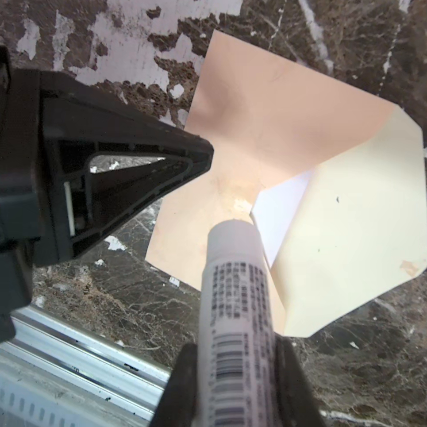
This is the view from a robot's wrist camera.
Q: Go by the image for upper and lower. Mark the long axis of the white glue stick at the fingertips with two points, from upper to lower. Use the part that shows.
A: x=235, y=220 and x=236, y=426
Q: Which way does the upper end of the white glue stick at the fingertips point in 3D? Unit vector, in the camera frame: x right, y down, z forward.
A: [0.05, -0.69, 0.72]
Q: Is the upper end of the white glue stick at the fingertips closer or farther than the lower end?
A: farther
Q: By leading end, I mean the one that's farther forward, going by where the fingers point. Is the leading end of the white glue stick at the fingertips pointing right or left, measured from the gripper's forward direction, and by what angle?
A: 1° right
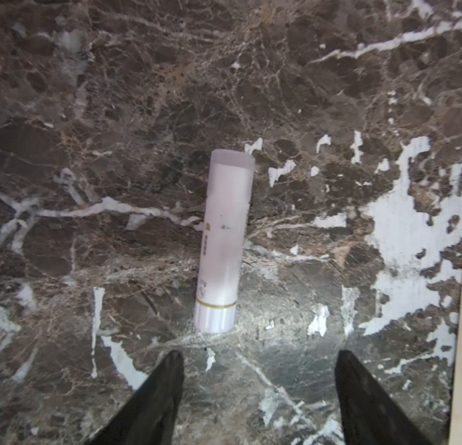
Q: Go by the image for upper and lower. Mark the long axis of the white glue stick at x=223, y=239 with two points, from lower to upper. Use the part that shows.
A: x=213, y=334 and x=232, y=150
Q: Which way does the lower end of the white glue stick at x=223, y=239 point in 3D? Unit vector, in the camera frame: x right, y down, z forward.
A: [-0.11, 0.99, 0.13]
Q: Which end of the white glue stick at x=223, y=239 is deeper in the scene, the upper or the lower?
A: lower
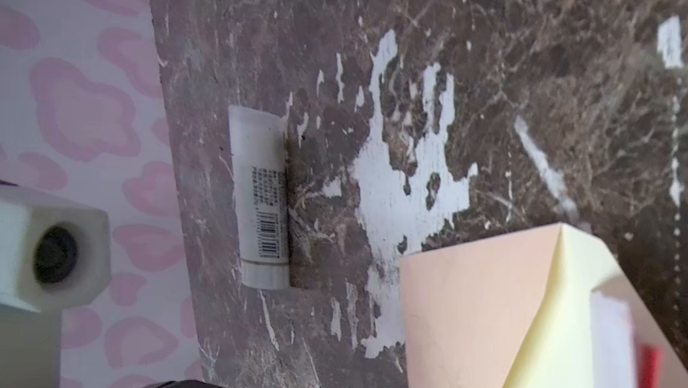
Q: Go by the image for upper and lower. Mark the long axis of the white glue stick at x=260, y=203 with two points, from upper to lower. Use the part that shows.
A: x=253, y=109 and x=266, y=289
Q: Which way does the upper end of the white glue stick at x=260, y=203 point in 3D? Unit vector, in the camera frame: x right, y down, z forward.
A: [0.08, -1.00, -0.04]
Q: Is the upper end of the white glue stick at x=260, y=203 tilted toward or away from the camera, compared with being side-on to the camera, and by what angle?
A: 5° toward
